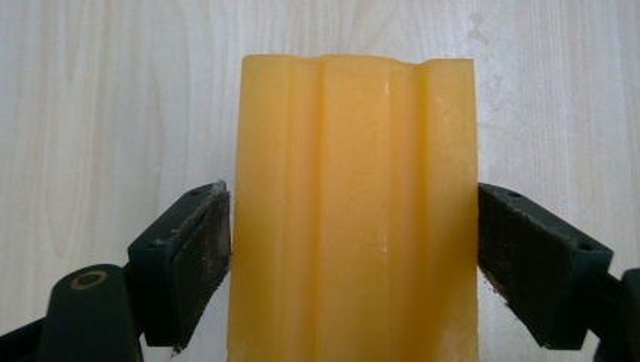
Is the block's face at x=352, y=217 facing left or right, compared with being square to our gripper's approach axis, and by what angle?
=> 0°
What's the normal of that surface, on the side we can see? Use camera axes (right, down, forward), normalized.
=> [0.00, -0.10, -1.00]
